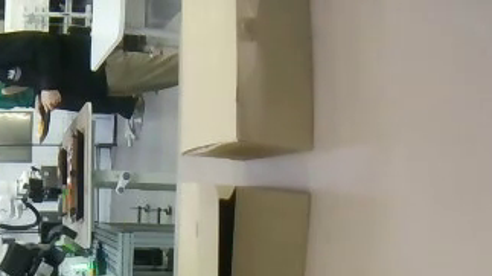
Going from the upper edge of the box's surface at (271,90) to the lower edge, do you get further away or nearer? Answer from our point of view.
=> Nearer
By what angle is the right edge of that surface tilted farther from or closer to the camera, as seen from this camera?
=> Farther from the camera by 27°
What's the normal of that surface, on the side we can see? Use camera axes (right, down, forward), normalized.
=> x=0.40, y=-0.10, z=-0.91
